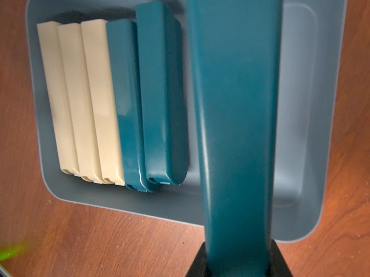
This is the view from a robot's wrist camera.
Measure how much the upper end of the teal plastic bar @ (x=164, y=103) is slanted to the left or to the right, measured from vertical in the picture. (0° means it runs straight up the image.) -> 4° left.
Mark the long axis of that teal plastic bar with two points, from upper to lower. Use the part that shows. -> (x=157, y=0) and (x=169, y=185)
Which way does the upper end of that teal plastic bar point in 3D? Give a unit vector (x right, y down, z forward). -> [-0.04, -1.00, -0.06]
